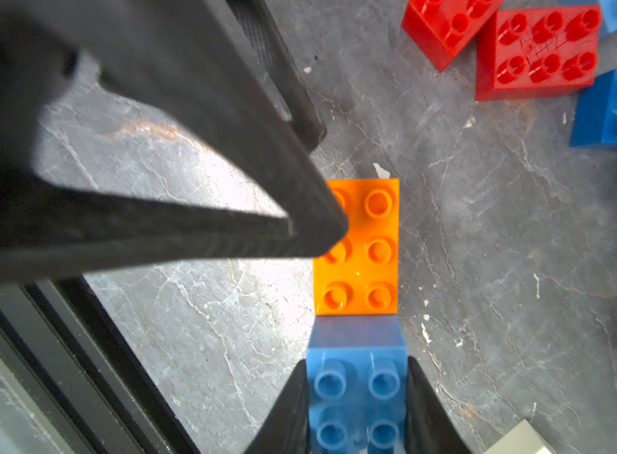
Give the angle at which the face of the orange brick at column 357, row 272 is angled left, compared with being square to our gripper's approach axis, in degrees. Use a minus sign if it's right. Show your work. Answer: Normal (right, down, forward): x=-0.16, y=0.16, z=-0.97
Fingers: x=0.17, y=-0.45, z=0.88
Result: -2
